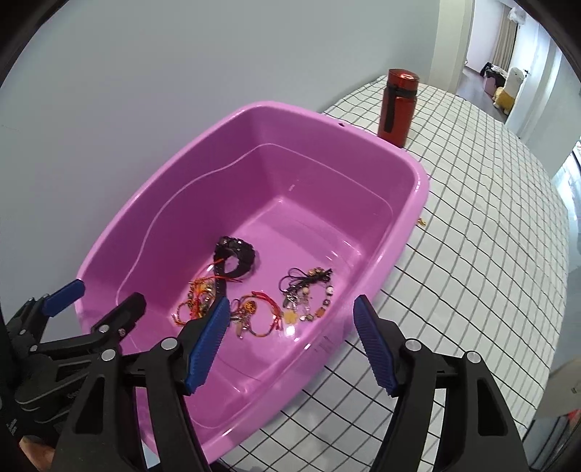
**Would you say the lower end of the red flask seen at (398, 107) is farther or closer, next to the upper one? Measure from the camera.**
farther

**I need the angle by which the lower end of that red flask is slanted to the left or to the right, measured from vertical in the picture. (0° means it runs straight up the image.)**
left by 12 degrees

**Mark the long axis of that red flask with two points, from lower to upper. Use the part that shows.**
(390, 144) and (405, 69)

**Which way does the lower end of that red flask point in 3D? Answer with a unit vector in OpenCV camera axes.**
x=0.10, y=0.50, z=0.86

